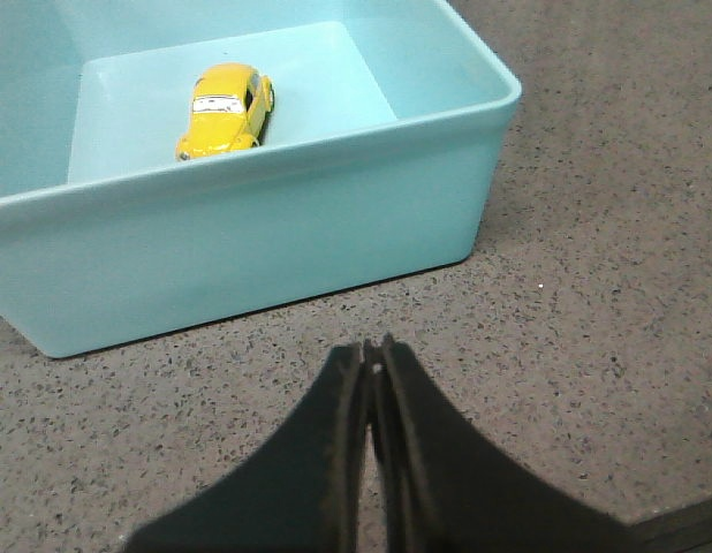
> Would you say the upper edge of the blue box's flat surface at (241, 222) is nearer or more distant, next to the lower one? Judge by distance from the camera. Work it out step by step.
Normal (right, down, forward): (0.25, 0.77, -0.58)
Result: Nearer
